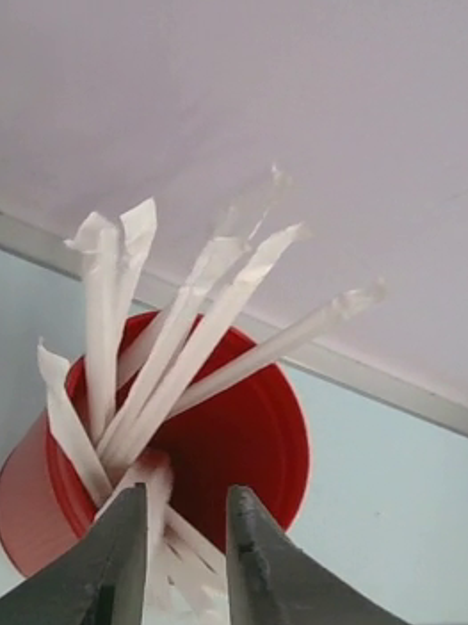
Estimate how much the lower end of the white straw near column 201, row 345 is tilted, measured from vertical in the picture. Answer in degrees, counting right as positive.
-35
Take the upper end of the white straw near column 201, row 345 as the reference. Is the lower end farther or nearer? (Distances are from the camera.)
farther
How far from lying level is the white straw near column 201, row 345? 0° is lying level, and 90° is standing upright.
60 deg
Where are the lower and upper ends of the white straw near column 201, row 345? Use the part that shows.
column 113, row 469 and column 292, row 216
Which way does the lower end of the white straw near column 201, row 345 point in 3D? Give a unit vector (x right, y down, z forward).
x=-0.53, y=0.74, z=0.42
